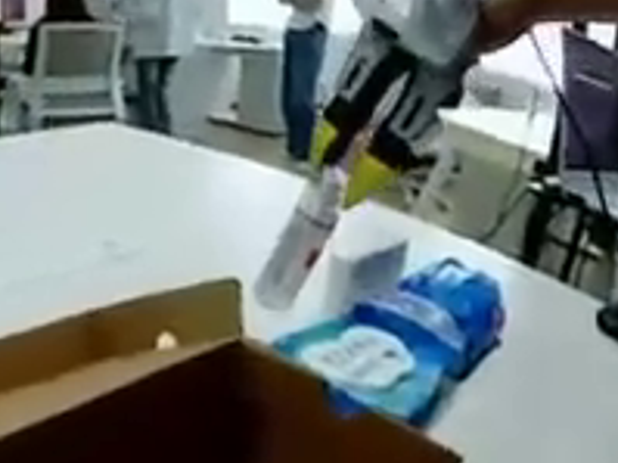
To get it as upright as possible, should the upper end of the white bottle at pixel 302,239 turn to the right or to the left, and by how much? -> turn it to the left by 17°
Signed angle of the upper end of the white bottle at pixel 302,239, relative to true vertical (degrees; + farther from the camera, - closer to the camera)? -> 3
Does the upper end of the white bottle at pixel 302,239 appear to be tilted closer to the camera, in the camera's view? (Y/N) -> Y
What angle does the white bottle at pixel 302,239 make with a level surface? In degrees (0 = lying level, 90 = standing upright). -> 72°
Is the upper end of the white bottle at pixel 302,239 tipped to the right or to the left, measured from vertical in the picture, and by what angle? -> to the right by 27°
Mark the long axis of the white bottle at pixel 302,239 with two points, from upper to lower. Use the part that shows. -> 337,169 and 266,309
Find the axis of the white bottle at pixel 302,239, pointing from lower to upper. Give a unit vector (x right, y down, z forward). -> (0.45, -0.86, -0.25)
